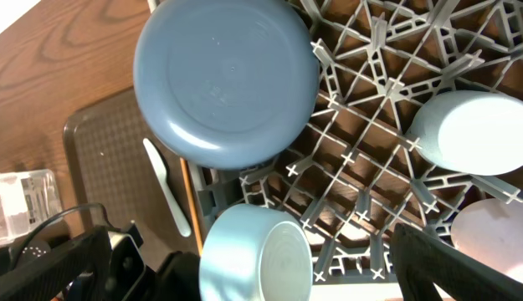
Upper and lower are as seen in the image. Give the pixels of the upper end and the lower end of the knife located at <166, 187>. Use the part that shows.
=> <146, 137> and <186, 237>
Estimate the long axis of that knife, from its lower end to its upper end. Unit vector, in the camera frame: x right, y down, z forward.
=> x=-0.40, y=-0.91, z=0.07
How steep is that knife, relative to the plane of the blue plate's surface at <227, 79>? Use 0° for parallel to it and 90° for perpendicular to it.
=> 13 degrees
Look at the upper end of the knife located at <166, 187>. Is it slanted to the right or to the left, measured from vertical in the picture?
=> left
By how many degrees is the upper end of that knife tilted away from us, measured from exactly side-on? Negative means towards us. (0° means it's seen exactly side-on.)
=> 5
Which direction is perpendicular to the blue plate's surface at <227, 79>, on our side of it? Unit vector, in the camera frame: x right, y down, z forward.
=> x=0.15, y=0.10, z=-0.98
